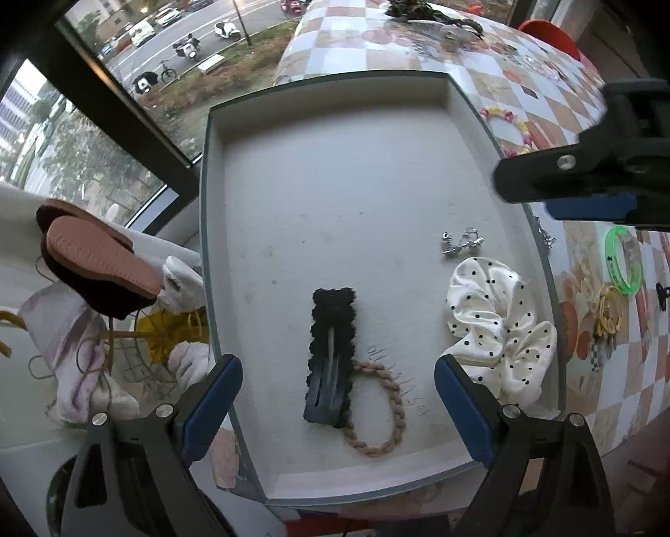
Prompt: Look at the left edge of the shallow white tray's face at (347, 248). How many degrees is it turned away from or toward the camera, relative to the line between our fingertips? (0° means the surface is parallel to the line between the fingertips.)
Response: Away by 3 deg.

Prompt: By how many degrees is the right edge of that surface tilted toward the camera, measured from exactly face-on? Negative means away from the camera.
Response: 1

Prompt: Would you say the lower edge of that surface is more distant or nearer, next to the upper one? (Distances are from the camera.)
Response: Nearer.

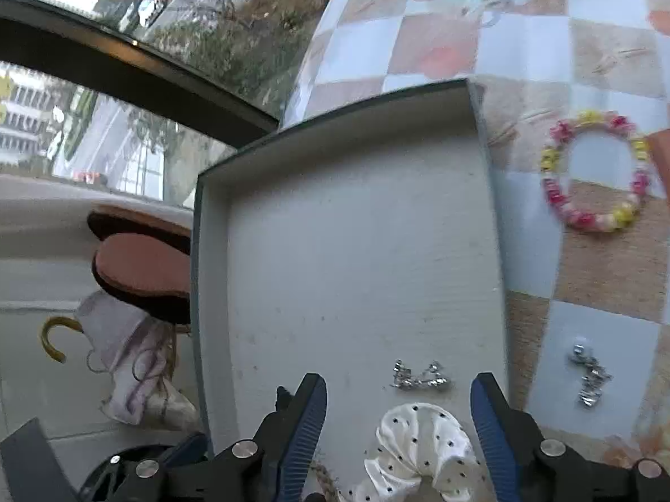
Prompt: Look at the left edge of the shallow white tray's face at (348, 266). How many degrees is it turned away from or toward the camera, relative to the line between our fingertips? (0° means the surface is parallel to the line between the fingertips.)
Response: Away by 23 deg.

